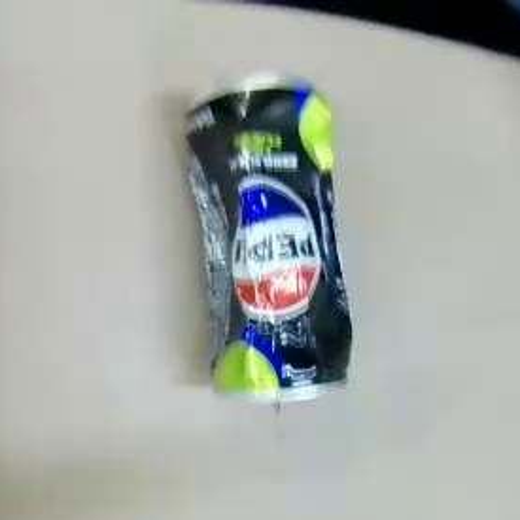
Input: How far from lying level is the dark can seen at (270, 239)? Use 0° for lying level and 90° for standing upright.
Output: 2 degrees
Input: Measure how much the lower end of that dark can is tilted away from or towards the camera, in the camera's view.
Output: towards the camera by 6 degrees
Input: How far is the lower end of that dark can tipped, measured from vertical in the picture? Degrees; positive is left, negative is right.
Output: -6
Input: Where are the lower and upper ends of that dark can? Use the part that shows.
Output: (288, 399) and (252, 78)
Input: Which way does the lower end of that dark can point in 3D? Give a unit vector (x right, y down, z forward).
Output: [0.11, 0.99, -0.07]
